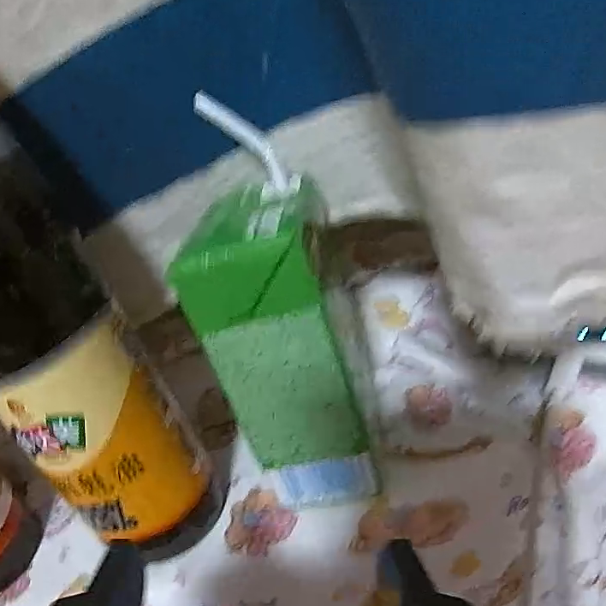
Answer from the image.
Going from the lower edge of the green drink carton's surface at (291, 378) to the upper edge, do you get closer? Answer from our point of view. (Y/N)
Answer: Y
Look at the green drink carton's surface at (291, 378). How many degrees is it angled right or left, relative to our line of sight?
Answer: left by 3°
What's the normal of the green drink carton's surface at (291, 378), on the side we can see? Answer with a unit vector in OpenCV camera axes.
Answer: (-0.03, 0.47, -0.88)
